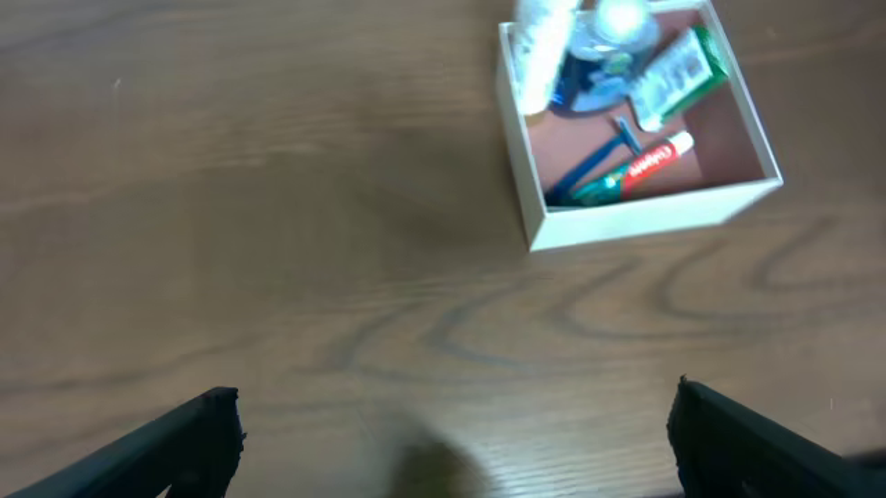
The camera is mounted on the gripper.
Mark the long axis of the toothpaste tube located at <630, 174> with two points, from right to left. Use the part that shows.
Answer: <692, 137> and <575, 207>
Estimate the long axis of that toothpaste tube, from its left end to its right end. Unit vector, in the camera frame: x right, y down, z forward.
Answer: x=0.86, y=-0.51, z=0.03
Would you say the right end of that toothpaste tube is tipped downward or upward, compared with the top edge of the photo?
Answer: Upward
